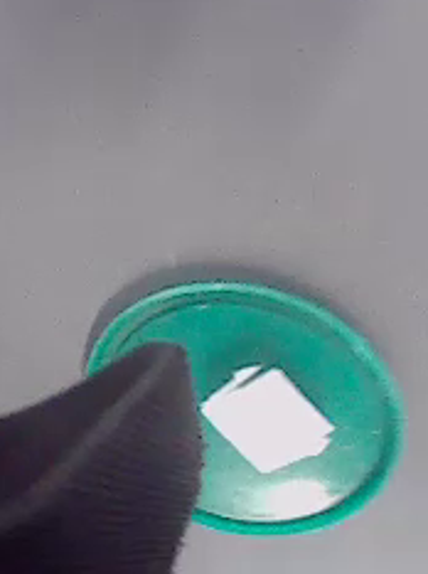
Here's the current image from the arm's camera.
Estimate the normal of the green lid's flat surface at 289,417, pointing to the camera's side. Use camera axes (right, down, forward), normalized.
x=-0.05, y=0.03, z=-1.00
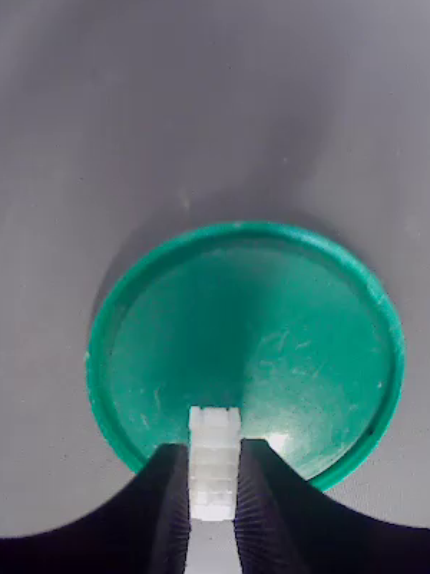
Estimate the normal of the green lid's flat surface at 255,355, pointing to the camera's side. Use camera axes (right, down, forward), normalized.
x=-0.03, y=0.06, z=-1.00
